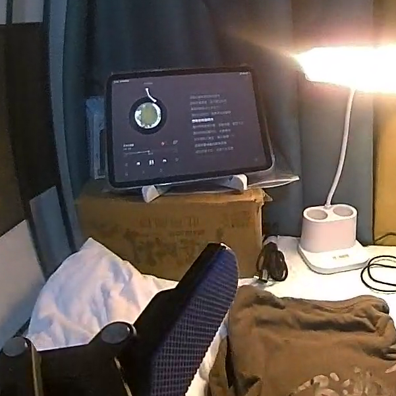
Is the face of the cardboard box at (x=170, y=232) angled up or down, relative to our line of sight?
Down
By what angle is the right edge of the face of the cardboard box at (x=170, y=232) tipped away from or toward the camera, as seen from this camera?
Toward the camera by 4 deg
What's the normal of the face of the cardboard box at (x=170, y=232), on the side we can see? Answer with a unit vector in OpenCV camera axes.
(0.00, 0.39, -0.92)
